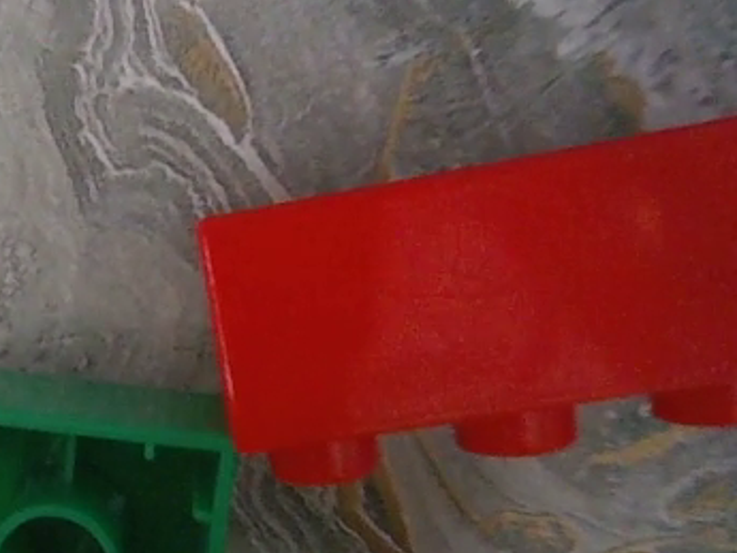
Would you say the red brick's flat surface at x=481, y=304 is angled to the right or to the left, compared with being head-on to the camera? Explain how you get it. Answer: Normal (right, down, forward): [0.18, 0.04, -0.98]
Result: Right
